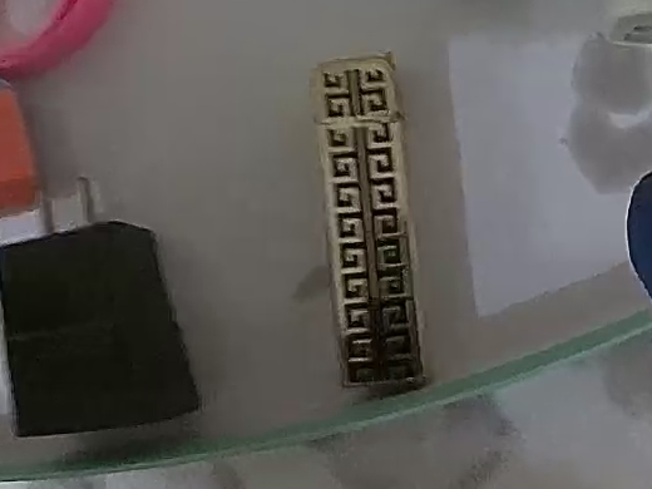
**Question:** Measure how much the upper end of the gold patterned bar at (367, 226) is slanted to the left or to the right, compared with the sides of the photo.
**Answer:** left by 6 degrees

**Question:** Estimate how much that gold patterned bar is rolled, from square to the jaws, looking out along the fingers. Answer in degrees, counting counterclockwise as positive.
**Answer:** 7

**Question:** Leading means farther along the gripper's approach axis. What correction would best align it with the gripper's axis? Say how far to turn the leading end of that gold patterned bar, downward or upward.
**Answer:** turn it down by 51 degrees

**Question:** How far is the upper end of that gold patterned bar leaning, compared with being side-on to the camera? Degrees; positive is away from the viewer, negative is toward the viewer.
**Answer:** 3

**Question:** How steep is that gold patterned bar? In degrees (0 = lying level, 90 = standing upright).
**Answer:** 2 degrees

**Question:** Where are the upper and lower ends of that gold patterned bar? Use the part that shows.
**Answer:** (349, 57) and (385, 393)

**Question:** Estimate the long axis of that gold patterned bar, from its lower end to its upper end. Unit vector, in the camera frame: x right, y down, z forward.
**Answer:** x=-0.10, y=-0.99, z=0.03

